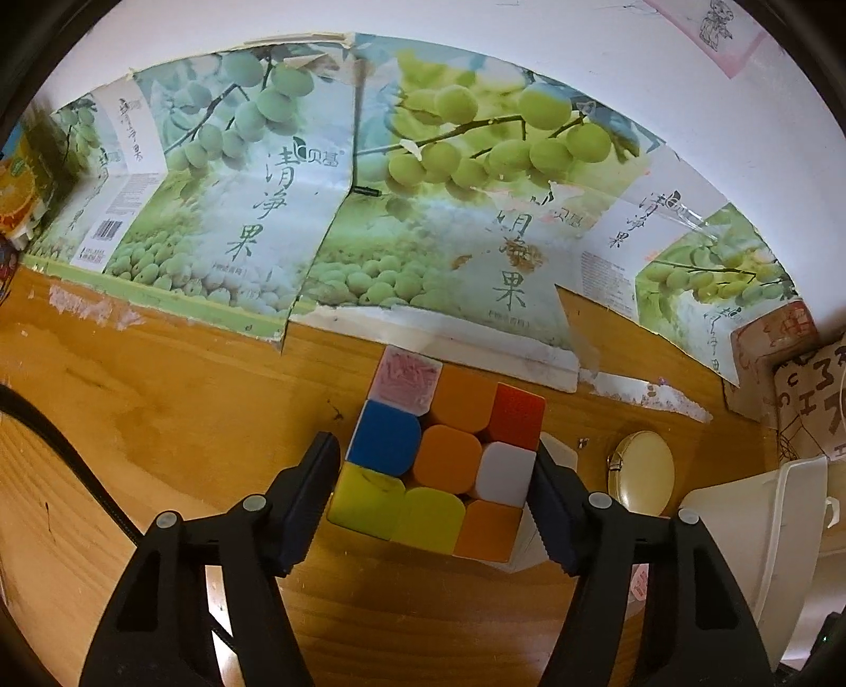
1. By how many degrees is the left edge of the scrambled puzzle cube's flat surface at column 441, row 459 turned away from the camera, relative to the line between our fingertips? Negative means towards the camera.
-11
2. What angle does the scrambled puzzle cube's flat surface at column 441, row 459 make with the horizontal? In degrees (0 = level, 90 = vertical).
1°
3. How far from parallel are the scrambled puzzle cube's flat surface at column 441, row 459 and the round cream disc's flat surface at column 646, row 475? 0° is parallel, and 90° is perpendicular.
4°
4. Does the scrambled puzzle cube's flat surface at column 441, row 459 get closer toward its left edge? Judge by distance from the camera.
yes
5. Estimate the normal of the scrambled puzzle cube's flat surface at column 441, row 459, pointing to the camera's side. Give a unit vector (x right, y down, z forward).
(0.20, -0.35, -0.91)
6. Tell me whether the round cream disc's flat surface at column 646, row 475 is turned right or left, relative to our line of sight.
right
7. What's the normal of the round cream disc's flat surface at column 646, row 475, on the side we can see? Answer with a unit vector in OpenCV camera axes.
(0.13, -0.36, -0.92)
